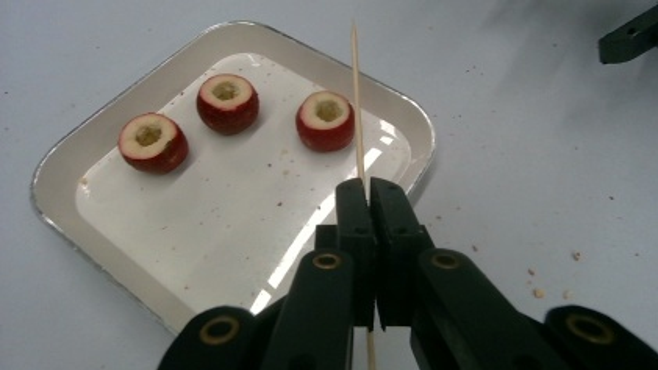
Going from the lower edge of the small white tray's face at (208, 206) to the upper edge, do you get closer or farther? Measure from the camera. Farther.
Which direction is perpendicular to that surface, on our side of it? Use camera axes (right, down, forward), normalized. (0.01, -0.46, -0.89)
